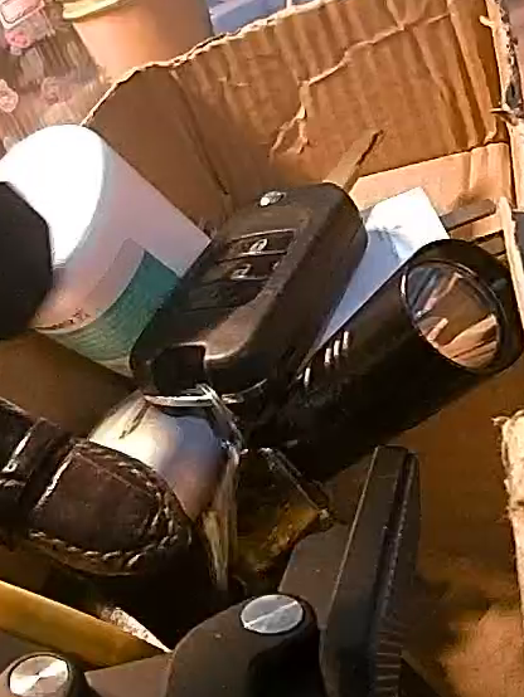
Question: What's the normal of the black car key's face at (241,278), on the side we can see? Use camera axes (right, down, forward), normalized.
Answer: (-0.39, -0.73, -0.56)

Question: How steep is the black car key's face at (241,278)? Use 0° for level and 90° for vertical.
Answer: 3°

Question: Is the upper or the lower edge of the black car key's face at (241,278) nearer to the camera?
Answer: Lower

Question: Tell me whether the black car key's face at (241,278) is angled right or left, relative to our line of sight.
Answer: Left

